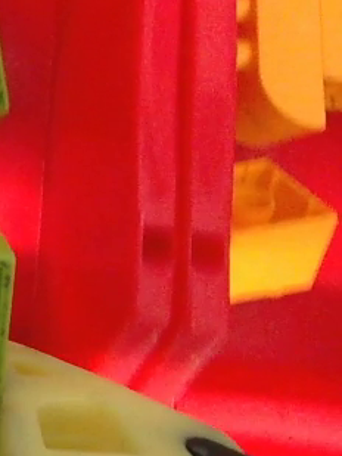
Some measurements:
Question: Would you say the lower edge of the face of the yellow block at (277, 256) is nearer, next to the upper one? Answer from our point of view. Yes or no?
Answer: No.

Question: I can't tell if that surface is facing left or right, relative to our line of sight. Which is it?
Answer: Right.

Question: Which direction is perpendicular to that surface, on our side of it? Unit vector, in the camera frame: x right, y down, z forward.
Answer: x=0.50, y=0.45, z=-0.74

